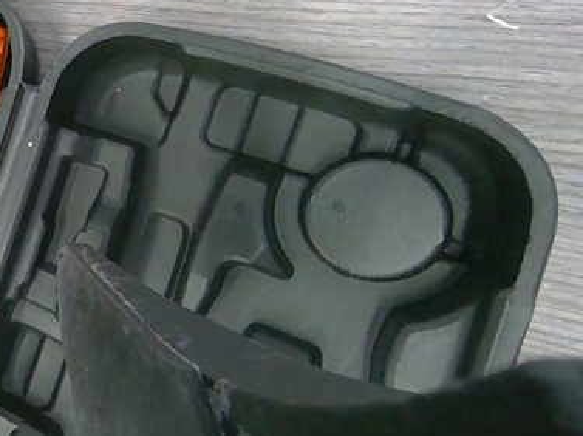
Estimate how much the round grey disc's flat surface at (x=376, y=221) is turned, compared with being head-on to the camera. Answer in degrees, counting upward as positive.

-1

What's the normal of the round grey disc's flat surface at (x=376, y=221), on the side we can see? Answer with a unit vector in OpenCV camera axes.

x=-0.08, y=0.01, z=-1.00

